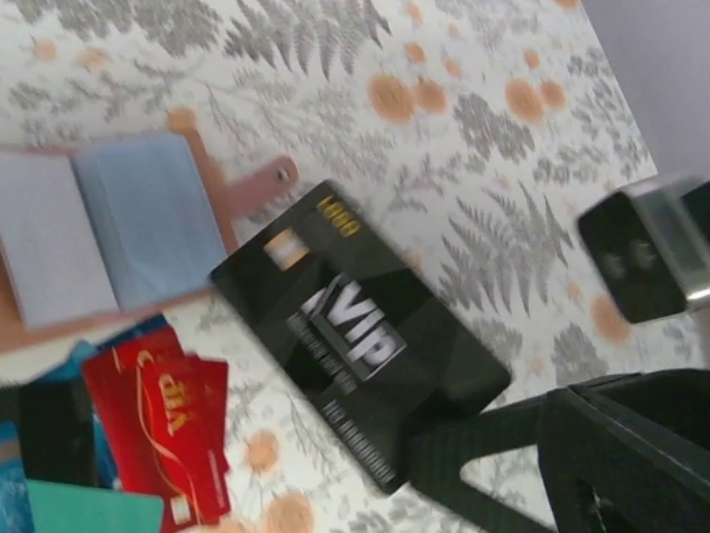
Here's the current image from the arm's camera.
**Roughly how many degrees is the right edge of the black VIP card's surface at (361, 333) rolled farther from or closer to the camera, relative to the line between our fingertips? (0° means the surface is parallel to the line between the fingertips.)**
4 deg closer to the camera.

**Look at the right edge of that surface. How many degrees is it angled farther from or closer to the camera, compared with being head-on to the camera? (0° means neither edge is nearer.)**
4 deg farther from the camera.

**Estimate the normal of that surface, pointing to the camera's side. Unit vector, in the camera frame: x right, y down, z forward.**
x=0.06, y=-0.20, z=-0.98

